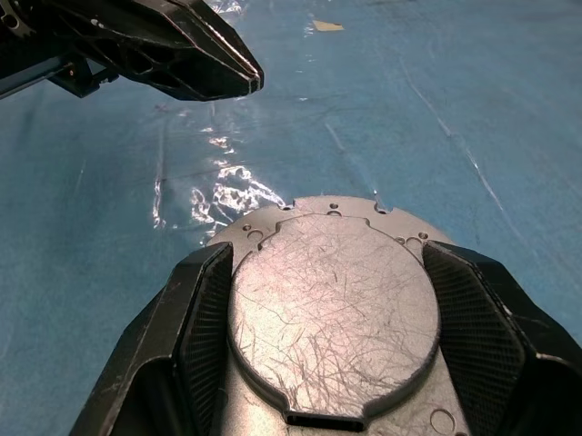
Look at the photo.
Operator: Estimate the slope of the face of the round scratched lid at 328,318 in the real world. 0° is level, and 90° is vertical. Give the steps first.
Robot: Normal (right, down, forward): [-0.01, -0.72, -0.69]
Up: [-0.02, -0.65, -0.76]
Result: 6°.
